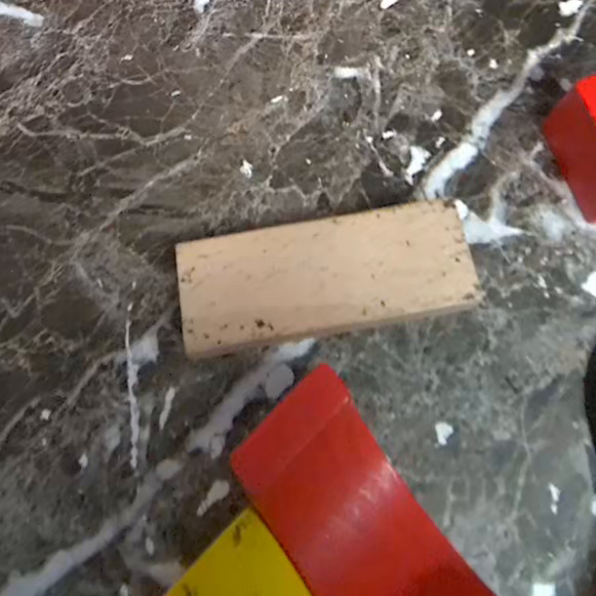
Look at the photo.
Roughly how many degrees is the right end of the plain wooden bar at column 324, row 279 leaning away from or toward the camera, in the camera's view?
Away from the camera by 5 degrees

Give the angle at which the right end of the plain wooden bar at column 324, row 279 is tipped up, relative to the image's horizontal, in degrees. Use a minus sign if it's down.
11

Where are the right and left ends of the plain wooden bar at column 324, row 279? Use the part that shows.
column 471, row 250 and column 179, row 307

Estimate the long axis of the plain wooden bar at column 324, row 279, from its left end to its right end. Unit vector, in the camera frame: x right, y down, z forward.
[0.98, -0.18, 0.05]

